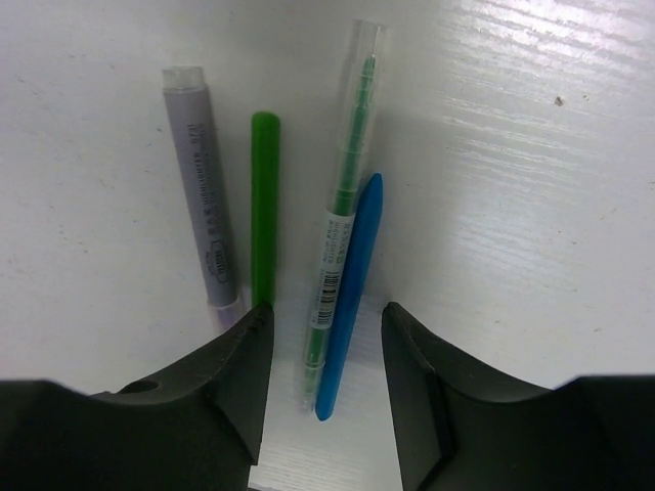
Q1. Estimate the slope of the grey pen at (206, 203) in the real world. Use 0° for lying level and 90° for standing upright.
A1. 2°.

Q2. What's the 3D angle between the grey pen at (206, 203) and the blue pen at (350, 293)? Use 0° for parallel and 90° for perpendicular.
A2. 11°.

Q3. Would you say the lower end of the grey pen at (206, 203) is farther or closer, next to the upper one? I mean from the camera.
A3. Farther.

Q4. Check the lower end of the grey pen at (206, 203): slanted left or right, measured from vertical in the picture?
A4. Right.

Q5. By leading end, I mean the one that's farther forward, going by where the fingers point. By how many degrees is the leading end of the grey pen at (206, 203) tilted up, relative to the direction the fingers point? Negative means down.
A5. 71

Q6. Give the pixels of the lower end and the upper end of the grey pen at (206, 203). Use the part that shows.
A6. (232, 327) and (178, 66)

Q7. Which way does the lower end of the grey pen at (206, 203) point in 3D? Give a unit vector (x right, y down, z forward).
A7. [0.05, 0.88, 0.48]

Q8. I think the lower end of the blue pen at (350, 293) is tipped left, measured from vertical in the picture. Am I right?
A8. Yes.

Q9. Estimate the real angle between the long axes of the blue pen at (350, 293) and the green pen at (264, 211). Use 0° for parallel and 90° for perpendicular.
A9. 3°.

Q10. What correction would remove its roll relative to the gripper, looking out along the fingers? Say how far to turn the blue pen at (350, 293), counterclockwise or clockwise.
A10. Turn it 9° counterclockwise.

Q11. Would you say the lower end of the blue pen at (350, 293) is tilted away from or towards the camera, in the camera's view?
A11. Away.

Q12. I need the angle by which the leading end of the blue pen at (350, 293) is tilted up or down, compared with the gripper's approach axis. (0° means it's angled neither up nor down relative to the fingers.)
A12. 73° up.

